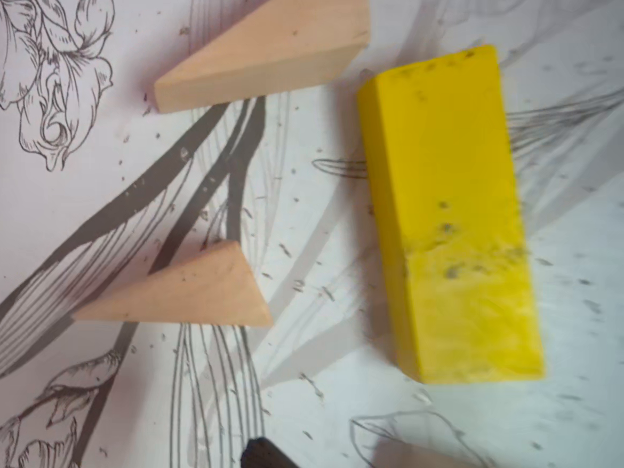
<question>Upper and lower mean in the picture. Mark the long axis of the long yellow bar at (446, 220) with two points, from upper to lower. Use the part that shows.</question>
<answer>(422, 58) and (472, 387)</answer>
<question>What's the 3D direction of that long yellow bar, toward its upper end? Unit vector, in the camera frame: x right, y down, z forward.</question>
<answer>[-0.15, -0.99, -0.02]</answer>
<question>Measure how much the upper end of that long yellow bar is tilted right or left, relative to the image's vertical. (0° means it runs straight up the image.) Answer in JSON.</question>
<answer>{"direction": "left", "degrees": 9}</answer>
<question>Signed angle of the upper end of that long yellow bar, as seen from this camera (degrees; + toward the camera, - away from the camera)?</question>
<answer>2</answer>
